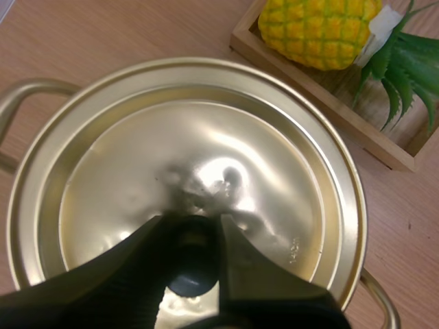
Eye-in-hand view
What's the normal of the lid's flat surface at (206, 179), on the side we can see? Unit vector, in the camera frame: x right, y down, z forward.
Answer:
x=0.02, y=0.06, z=-1.00
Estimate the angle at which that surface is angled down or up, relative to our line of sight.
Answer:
7° down
